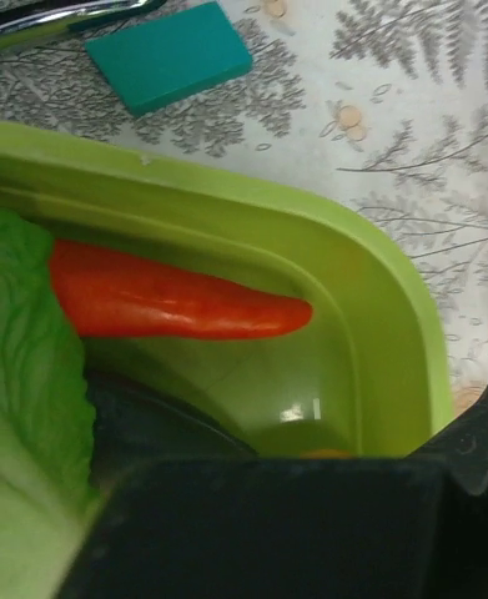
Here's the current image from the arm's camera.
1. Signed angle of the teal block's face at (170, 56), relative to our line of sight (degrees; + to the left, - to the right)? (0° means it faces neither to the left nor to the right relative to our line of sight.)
0
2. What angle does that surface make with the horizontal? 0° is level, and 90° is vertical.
2°
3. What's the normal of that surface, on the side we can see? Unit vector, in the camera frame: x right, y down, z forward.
x=0.07, y=0.04, z=-1.00
